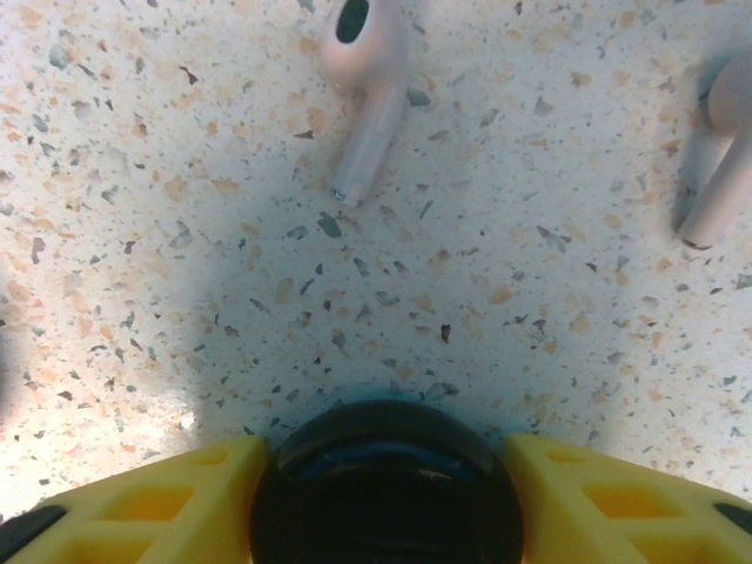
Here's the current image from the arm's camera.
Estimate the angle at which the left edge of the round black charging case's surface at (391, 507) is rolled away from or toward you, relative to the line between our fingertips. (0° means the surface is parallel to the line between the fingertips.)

2° away from me

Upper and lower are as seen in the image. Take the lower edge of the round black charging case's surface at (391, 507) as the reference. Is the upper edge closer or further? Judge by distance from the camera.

Closer

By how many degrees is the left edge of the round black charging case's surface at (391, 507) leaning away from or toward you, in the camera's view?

1° away from me

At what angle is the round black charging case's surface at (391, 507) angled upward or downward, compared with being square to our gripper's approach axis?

19° upward

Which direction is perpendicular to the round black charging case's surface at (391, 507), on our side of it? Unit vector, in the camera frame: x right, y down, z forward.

(-0.04, 0.12, -0.99)

